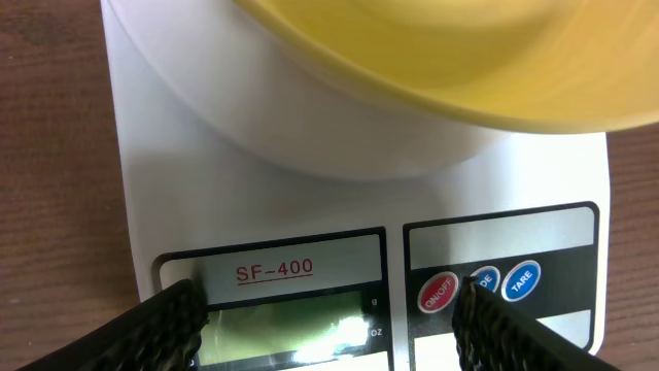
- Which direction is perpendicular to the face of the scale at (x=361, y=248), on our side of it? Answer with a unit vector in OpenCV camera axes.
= (0.12, 0.11, -0.99)
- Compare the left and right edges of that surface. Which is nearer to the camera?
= Left.
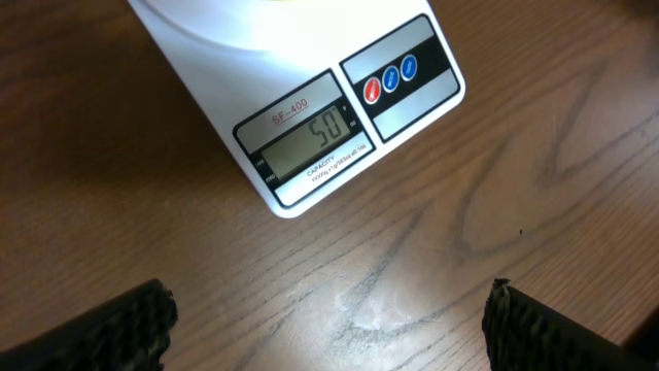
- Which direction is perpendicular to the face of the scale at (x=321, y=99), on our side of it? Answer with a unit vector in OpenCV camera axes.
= (0.29, 0.09, -0.95)
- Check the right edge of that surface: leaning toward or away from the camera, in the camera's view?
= Away.
